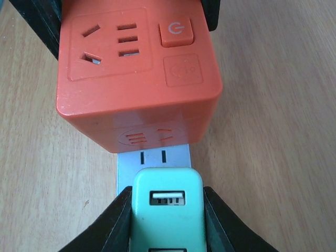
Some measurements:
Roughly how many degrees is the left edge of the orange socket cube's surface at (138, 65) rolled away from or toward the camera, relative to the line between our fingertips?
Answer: away from the camera by 3 degrees
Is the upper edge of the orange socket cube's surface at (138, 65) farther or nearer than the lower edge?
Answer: farther
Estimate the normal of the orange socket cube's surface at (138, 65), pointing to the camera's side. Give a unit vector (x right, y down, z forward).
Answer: (-0.05, -0.32, -0.94)
